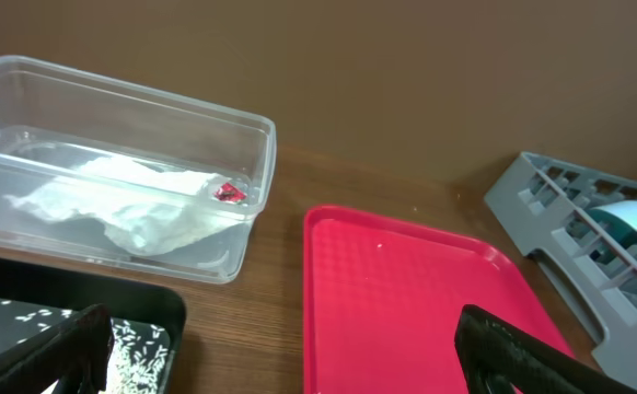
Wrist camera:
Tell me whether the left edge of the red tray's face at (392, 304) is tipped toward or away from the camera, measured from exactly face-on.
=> Toward
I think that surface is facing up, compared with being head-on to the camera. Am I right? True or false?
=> True
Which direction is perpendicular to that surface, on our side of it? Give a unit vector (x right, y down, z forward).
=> [0.30, -0.77, -0.57]
